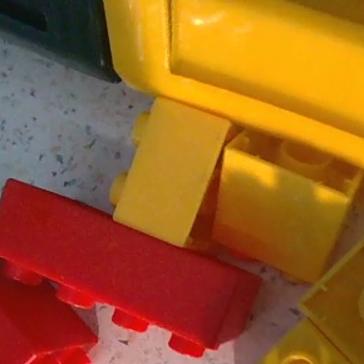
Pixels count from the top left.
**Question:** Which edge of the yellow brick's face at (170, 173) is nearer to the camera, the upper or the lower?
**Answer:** The lower edge.

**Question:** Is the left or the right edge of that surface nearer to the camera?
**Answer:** The right edge.

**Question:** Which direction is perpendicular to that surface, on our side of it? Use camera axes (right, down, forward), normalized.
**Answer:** [-0.30, -0.20, -0.93]

